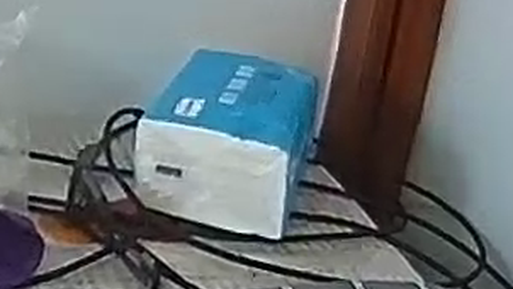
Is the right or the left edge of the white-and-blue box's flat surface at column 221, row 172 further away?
left
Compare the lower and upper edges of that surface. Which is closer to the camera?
upper
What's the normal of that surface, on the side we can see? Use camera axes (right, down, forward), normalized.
[-0.17, 0.30, -0.94]
